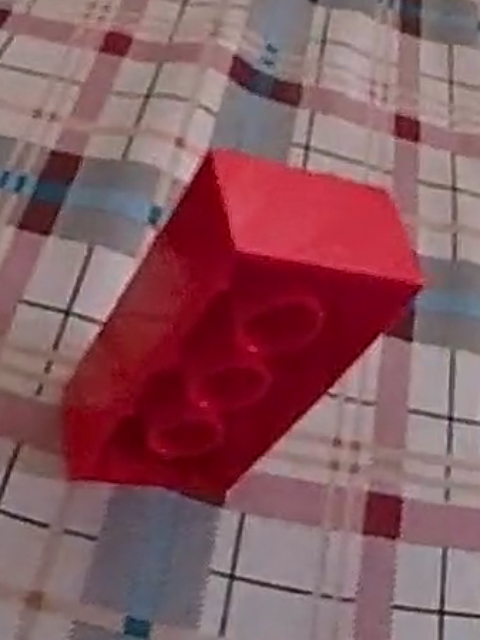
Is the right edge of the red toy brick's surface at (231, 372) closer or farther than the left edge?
farther
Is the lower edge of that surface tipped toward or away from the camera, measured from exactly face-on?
away
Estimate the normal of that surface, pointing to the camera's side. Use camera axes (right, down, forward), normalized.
[0.14, 0.79, -0.60]
